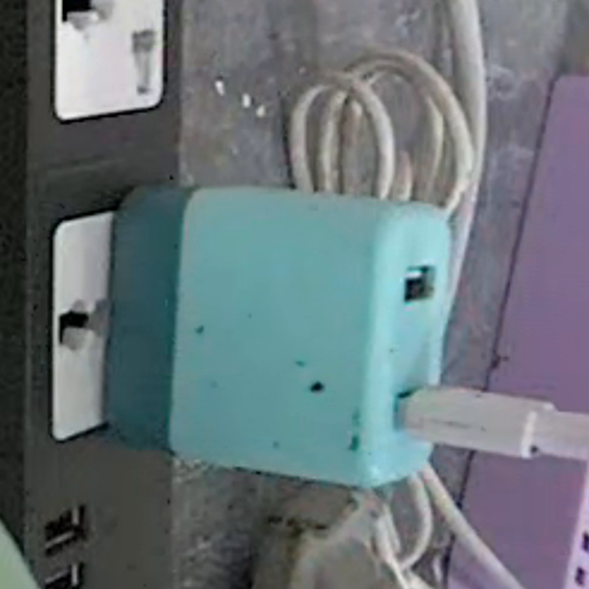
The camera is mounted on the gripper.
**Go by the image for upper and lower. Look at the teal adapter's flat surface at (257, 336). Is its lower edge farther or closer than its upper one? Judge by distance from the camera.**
farther

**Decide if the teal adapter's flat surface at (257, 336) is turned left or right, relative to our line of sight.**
left

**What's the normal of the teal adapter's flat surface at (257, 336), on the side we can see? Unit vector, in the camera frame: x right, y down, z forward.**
x=-0.40, y=0.14, z=-0.91

